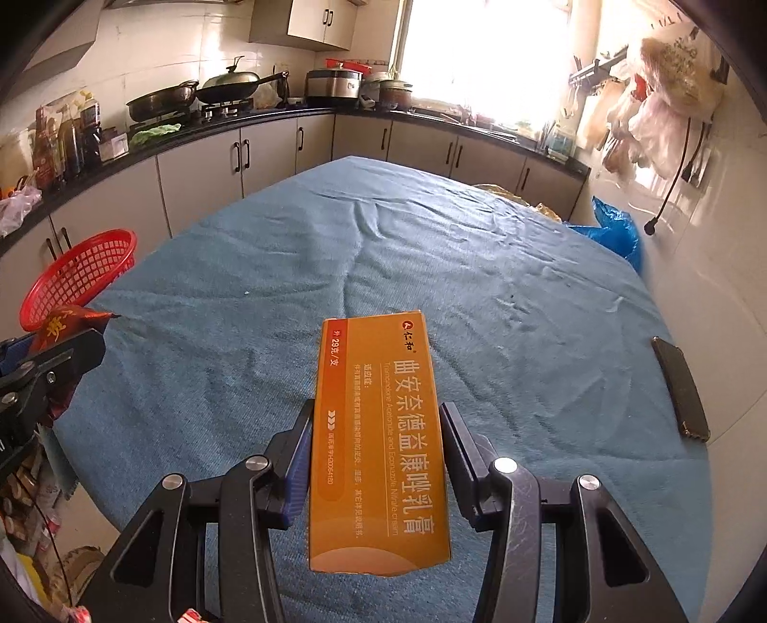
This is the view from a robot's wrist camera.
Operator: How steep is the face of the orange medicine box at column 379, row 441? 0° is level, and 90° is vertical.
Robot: 12°.
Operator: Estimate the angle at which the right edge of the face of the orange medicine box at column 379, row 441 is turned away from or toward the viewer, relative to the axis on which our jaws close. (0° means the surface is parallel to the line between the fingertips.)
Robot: 2° toward the viewer.
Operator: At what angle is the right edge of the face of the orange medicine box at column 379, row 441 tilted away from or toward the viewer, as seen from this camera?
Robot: 2° toward the viewer.
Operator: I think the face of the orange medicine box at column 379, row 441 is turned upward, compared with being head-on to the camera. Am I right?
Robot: Yes.
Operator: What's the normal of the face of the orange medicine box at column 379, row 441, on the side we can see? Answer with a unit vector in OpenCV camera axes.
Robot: [-0.02, -0.67, -0.74]
